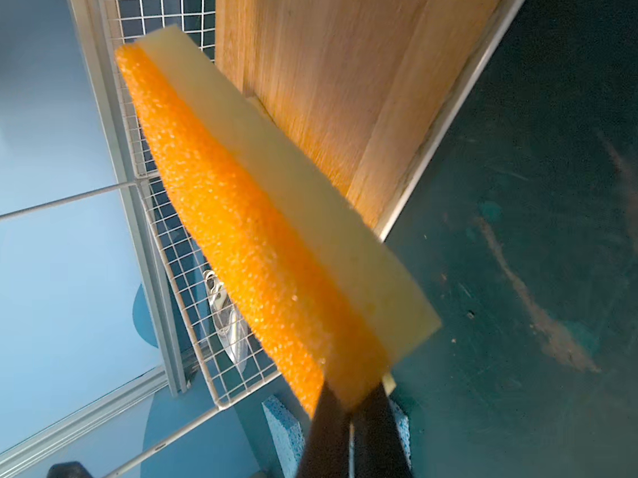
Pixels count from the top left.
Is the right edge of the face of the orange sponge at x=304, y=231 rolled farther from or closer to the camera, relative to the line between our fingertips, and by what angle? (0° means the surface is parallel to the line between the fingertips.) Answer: farther from the camera by 2 degrees
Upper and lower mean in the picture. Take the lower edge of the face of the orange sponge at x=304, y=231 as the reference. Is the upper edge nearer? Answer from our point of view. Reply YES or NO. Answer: NO
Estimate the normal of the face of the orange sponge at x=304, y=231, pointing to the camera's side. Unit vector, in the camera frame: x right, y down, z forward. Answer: [-0.02, -0.37, -0.93]
